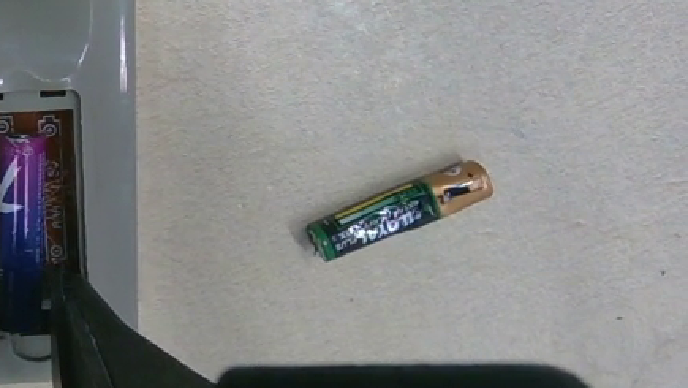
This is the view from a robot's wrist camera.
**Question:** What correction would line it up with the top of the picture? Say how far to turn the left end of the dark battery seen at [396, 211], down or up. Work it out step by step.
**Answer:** Ends: left [313, 244]; right [487, 175]
Result: Turn it 22° up

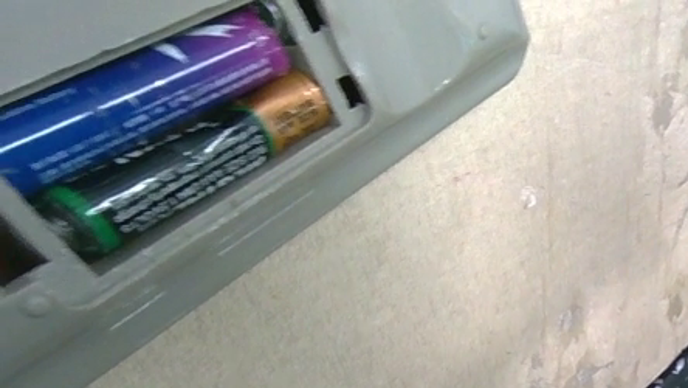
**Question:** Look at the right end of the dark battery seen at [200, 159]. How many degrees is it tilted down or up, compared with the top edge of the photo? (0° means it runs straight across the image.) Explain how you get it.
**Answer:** Ends: right [321, 92]; left [60, 234]
Result: 29° up

